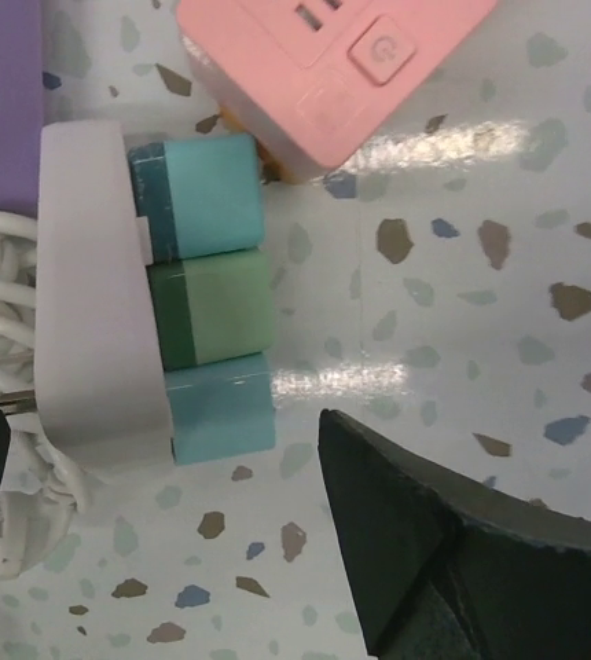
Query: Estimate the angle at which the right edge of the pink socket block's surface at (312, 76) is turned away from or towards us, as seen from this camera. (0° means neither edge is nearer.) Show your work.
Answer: Normal (right, down, forward): (0.10, 0.26, -0.96)
Result: Away by 7°
